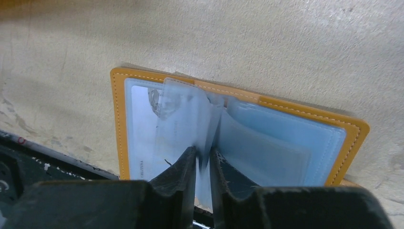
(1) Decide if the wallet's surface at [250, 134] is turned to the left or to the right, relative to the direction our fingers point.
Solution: left
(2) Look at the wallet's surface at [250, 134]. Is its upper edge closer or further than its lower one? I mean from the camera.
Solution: closer
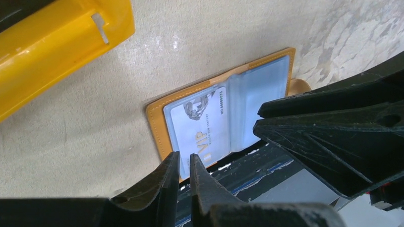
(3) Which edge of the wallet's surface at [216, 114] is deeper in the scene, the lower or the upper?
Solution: lower
